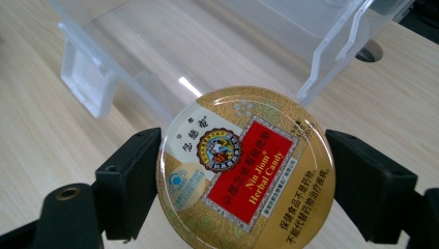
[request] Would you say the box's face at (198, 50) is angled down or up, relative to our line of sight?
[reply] up
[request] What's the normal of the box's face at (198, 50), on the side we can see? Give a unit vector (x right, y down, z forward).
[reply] x=0.02, y=-0.42, z=-0.91
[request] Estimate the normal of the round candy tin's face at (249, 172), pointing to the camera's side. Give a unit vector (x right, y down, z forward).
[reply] x=0.02, y=-0.21, z=-0.98
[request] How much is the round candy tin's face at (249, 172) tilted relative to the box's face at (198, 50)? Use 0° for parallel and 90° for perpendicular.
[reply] 13°
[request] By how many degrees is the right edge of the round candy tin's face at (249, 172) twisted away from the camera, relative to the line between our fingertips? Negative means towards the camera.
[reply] 0
